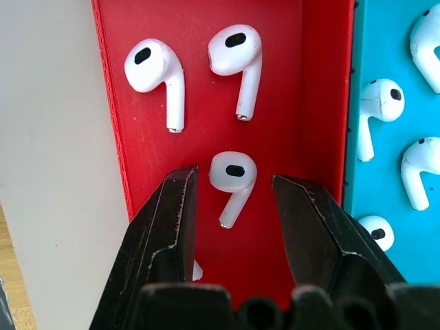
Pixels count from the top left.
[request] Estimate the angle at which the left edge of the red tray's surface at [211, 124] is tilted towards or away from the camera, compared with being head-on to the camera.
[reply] towards by 2 degrees
